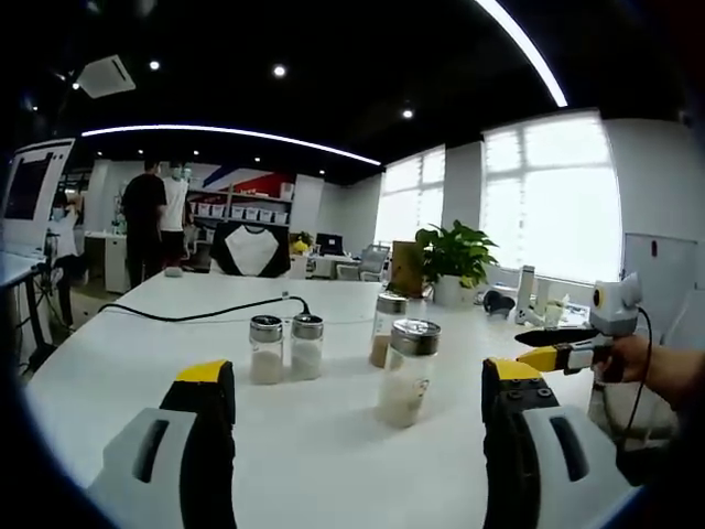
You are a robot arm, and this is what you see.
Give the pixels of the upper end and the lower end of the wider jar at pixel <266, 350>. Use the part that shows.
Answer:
<266, 316> and <267, 384>
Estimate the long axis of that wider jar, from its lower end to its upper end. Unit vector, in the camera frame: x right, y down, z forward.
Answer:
x=0.12, y=-0.99, z=-0.07
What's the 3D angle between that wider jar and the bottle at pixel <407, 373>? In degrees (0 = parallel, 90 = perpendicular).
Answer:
1 degree
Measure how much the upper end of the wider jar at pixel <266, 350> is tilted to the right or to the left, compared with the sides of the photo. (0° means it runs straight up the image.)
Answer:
left by 1 degree
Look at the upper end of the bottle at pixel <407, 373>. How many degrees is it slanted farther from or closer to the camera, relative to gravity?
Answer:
farther by 1 degree
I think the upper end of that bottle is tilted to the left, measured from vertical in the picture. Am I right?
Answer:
no
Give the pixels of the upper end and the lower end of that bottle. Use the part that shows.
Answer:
<418, 320> and <393, 426>
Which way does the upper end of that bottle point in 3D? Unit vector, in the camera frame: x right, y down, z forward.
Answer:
x=0.13, y=-0.99, z=-0.05
